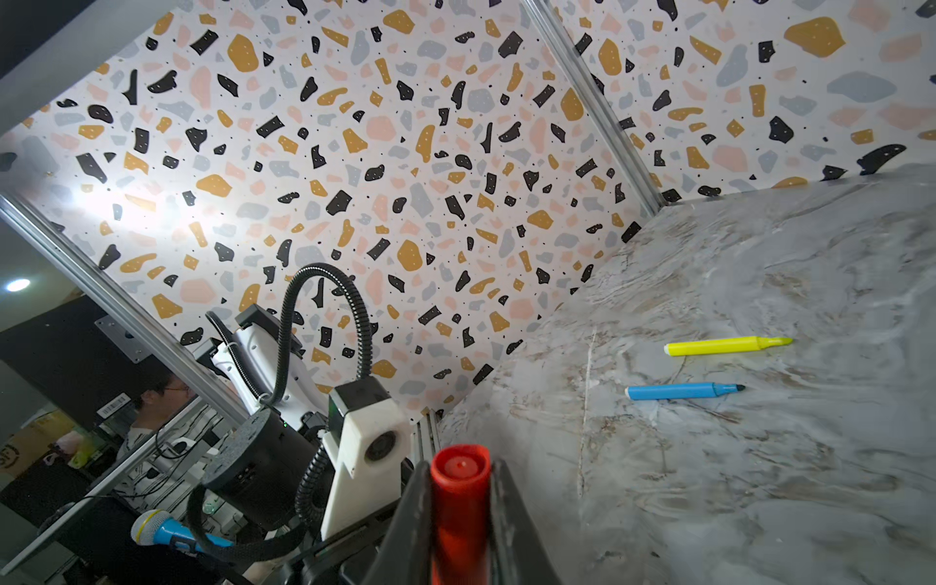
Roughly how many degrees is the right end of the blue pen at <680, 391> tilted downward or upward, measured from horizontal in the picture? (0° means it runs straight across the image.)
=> Upward by 3 degrees
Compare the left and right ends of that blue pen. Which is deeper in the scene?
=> The left end
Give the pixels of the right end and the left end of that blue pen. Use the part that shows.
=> <745, 388> and <625, 393>
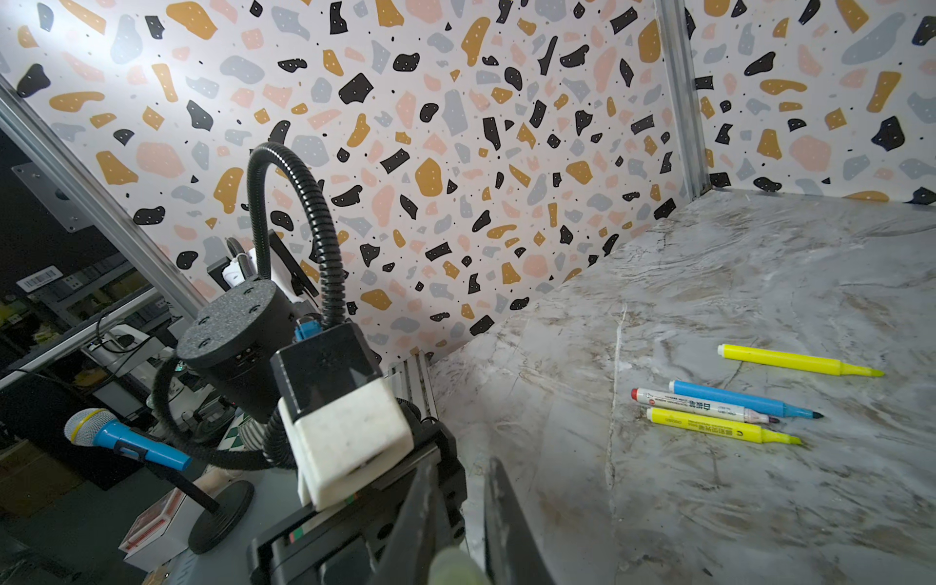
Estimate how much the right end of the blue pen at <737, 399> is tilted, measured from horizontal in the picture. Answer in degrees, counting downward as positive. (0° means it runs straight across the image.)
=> 12
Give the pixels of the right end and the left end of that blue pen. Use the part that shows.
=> <823, 418> and <669, 385>
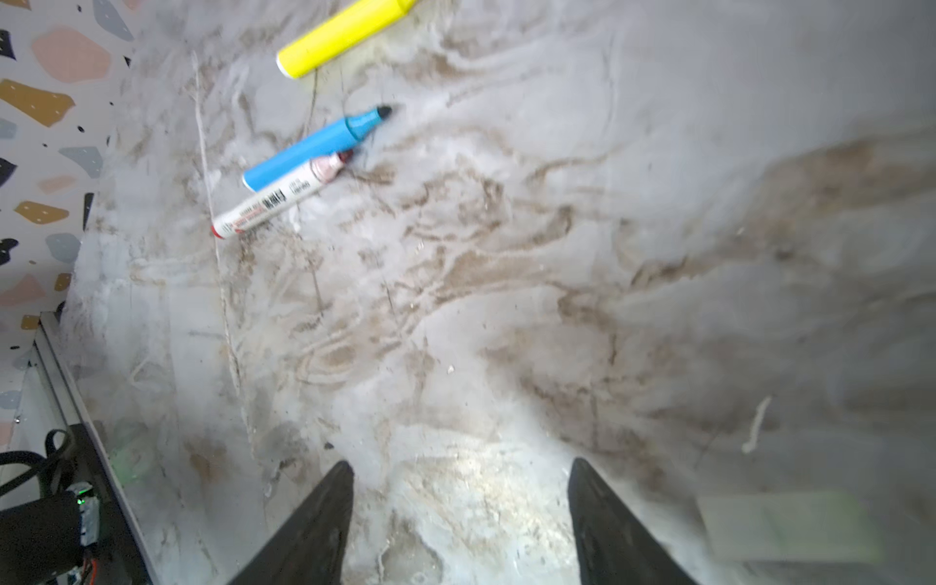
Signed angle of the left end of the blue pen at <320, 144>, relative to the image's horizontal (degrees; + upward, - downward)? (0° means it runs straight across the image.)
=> -27
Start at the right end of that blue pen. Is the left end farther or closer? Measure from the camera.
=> Farther
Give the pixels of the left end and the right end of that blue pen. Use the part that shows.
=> <243, 183> and <391, 109>
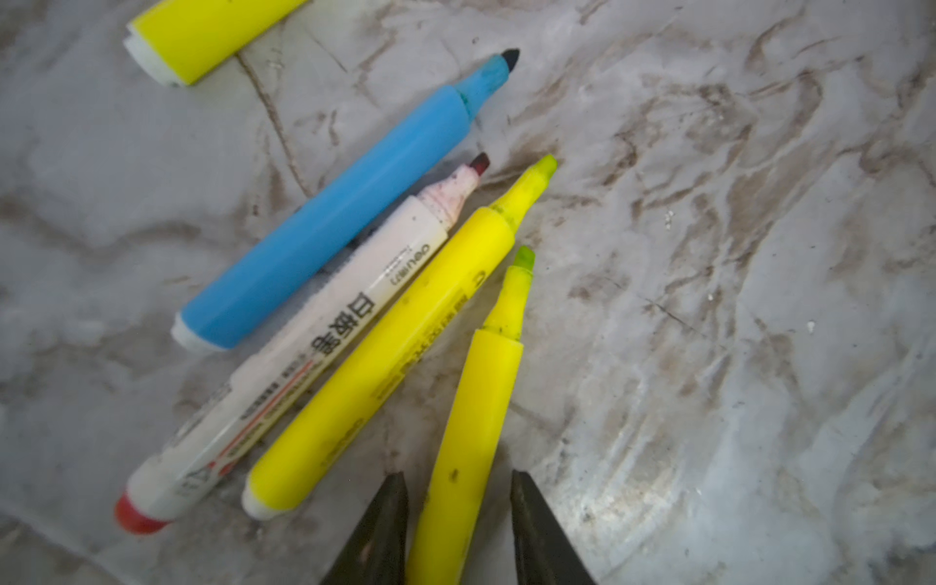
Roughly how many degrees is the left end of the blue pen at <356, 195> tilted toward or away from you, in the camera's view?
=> Toward me by 6 degrees
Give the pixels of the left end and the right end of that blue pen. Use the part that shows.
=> <186, 348> and <519, 50>
